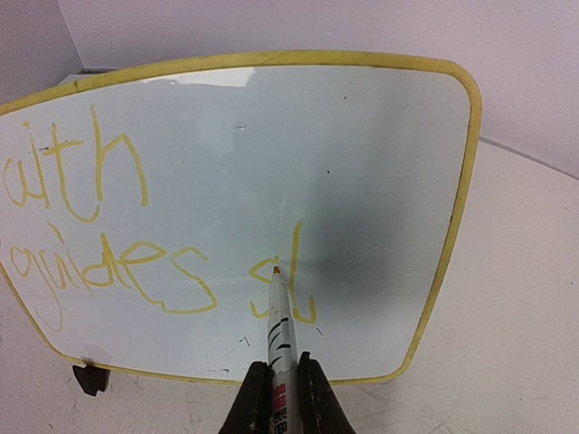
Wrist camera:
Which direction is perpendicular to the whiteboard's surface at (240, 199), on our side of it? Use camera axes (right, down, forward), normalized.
(-0.02, 0.47, -0.88)

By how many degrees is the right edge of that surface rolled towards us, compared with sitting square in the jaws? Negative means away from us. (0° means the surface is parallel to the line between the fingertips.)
2

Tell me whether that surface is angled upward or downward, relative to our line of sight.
Downward.

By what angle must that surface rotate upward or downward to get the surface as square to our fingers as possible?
Turn it 2 degrees upward.

